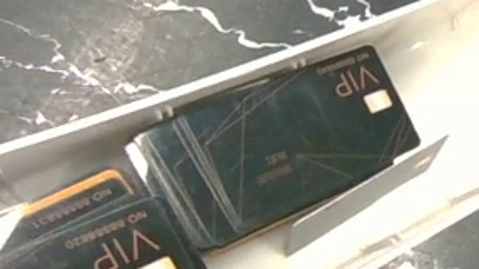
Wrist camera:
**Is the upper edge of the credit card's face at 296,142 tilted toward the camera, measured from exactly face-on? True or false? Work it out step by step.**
Normal (right, down, forward): x=0.13, y=-0.19, z=-0.97
Result: false

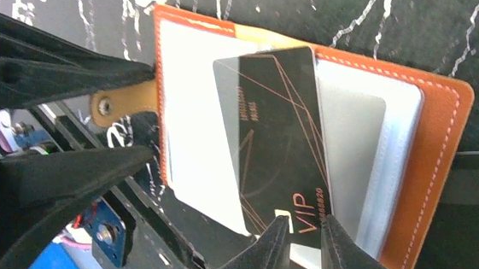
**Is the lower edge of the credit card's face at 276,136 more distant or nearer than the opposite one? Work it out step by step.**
Normal (right, down, forward): x=-0.67, y=0.23, z=-0.71
Result: more distant

